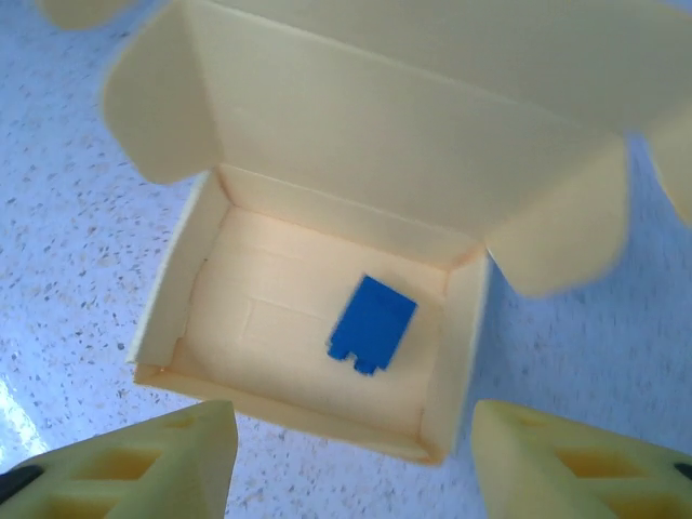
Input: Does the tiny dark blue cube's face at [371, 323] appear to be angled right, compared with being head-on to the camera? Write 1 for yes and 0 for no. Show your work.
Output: Normal (right, down, forward): [0.13, -0.25, -0.96]
Result: 1
